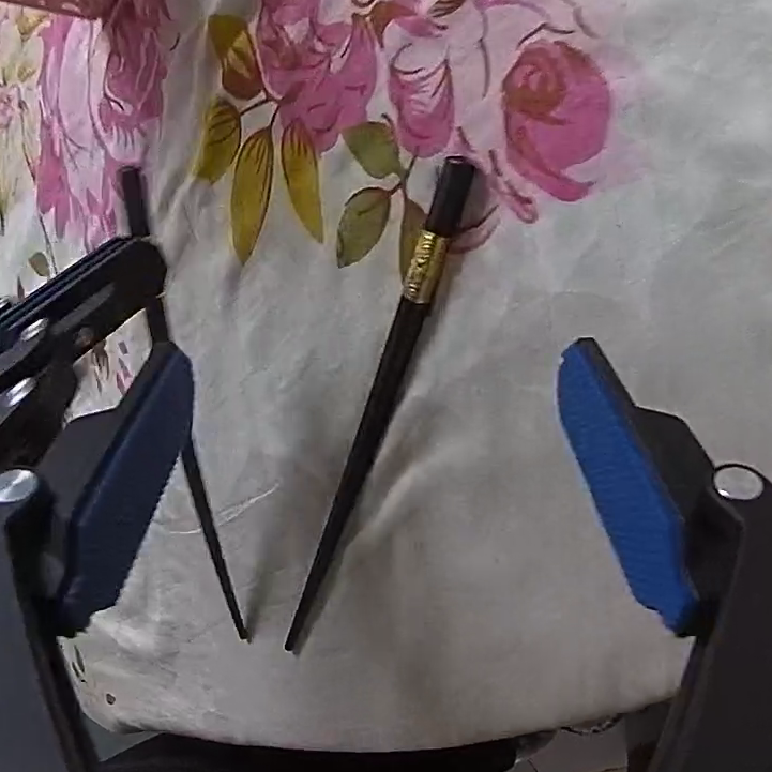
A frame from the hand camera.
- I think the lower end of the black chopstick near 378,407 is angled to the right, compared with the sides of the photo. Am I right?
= nope
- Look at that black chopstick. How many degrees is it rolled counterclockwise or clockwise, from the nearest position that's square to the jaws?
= 16 degrees clockwise
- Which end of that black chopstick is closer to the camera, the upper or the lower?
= the upper end
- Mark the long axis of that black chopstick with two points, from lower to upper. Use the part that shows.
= 288,650 and 462,158
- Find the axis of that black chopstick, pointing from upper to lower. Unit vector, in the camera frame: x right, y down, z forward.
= (-0.29, 0.84, 0.46)
